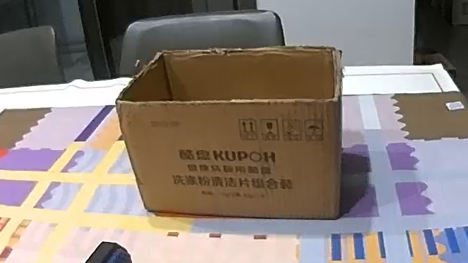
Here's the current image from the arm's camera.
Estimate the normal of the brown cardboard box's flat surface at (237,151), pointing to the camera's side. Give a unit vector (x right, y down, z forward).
(-0.23, 0.52, -0.82)
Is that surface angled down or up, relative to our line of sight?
down
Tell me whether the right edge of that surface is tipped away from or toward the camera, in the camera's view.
toward
